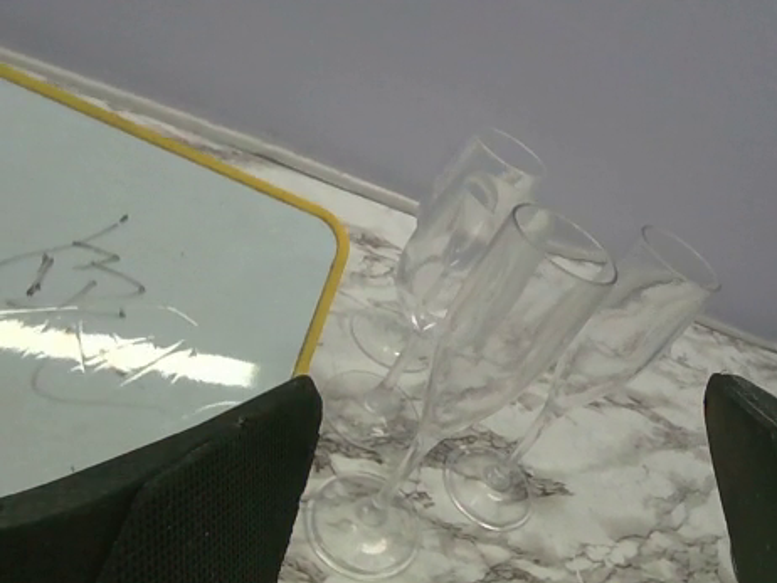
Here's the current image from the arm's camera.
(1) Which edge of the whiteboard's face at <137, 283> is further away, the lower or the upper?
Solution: Upper.
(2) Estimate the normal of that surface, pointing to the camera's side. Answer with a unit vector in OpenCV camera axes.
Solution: [0.33, -0.28, -0.90]
